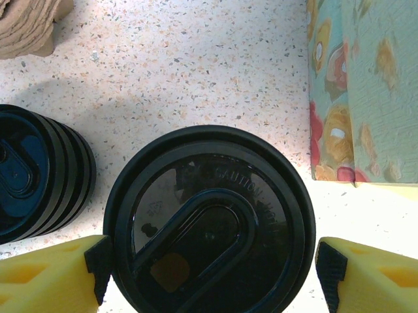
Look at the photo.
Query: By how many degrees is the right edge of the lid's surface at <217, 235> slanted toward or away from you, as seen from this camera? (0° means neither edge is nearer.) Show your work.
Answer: Normal (right, down, forward): (0.01, -0.05, -1.00)
Result: away from me by 2 degrees
